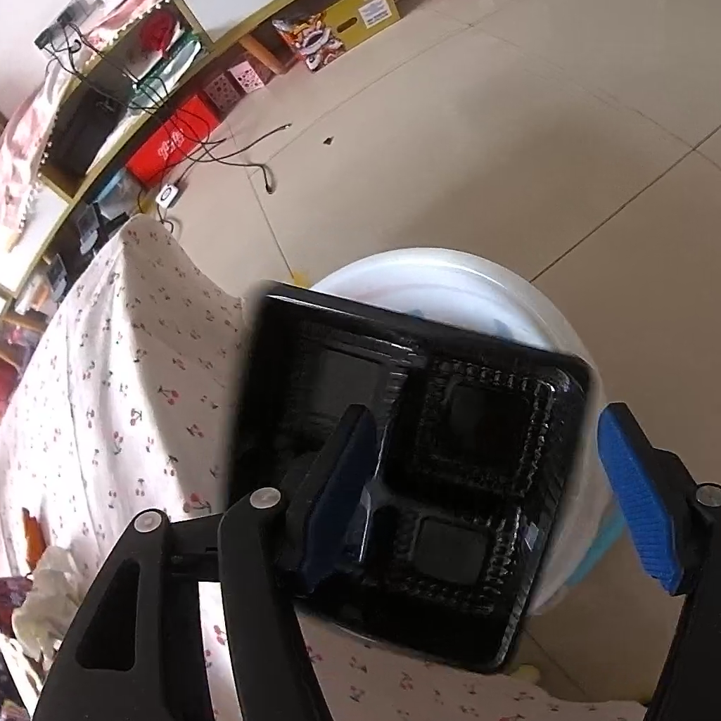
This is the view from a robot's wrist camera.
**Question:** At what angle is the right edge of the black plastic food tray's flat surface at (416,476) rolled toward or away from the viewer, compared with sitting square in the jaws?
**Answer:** away by 3 degrees

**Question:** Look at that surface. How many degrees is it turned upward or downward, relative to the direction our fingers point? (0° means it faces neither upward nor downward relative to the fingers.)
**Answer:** up by 20 degrees

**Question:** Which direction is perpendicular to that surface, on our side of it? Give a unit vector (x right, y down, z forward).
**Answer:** (-0.24, 0.05, -0.97)

